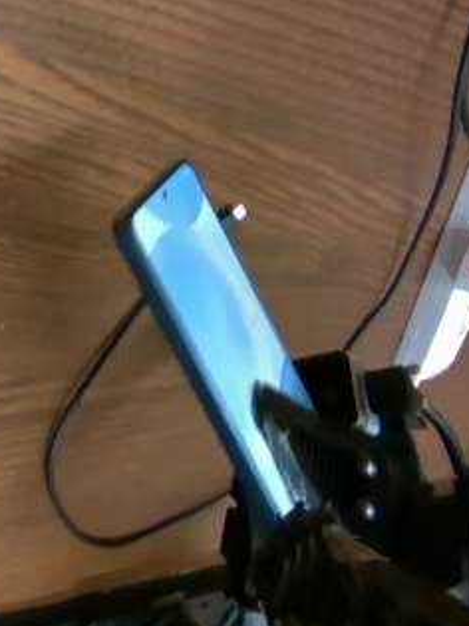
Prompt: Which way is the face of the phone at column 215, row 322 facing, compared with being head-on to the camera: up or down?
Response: Up.

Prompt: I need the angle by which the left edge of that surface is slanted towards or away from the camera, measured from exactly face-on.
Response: Towards by 64 degrees.

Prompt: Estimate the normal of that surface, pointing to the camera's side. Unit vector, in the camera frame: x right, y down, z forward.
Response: x=0.88, y=-0.24, z=-0.41

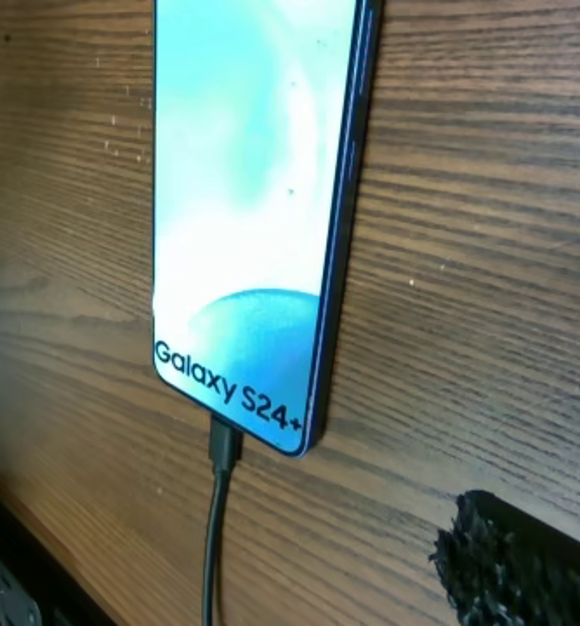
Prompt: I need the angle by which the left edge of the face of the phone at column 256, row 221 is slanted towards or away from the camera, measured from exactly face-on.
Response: Away by 39 degrees.

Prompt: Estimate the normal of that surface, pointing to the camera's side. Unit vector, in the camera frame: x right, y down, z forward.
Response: x=-0.58, y=0.25, z=-0.77

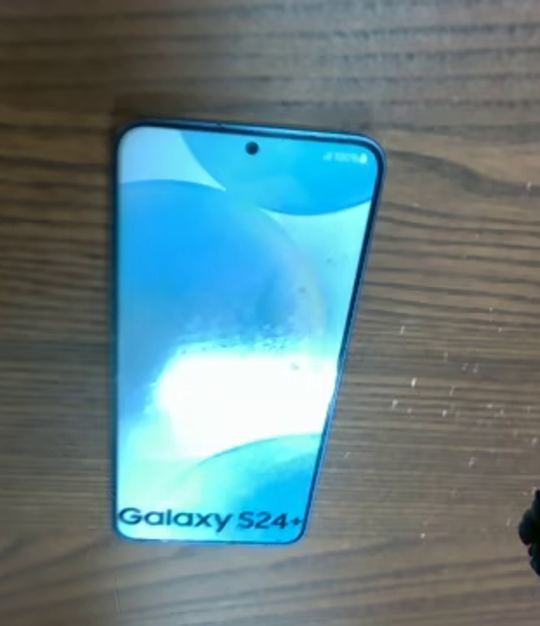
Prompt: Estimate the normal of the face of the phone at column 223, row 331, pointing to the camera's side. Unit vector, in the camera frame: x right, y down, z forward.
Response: x=0.10, y=0.45, z=-0.88

